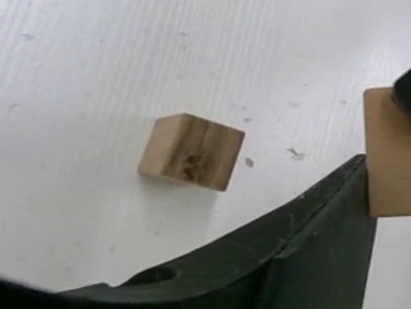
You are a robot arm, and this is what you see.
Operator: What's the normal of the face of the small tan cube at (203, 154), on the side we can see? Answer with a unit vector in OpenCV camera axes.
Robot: x=0.26, y=0.01, z=-0.97
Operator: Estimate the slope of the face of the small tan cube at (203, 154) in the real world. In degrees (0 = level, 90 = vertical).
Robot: 1°.
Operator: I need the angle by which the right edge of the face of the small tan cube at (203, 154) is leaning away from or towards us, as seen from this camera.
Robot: 15° away from us.
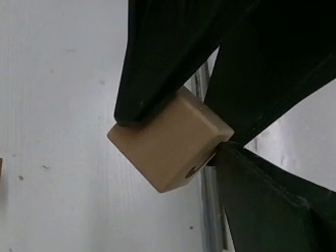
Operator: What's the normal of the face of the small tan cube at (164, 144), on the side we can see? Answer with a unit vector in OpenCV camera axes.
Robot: x=-0.32, y=0.02, z=-0.95
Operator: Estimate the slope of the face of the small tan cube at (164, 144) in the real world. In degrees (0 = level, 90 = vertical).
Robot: 48°.
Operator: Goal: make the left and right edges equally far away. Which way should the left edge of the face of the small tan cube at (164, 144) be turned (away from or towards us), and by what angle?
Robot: Turn it 19° towards us.
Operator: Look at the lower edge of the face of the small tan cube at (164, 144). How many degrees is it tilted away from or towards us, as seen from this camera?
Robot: 4° away from us.
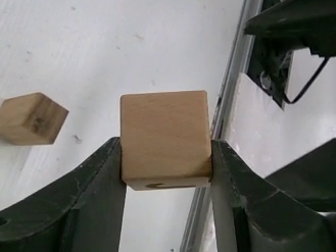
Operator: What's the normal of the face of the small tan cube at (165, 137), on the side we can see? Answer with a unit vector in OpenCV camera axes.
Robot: x=-0.09, y=-0.30, z=-0.95
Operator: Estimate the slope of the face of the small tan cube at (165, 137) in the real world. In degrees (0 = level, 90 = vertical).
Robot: 51°.
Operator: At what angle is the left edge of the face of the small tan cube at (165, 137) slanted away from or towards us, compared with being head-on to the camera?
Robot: 6° away from us.
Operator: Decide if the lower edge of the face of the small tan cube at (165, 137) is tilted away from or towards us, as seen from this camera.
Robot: Towards us.
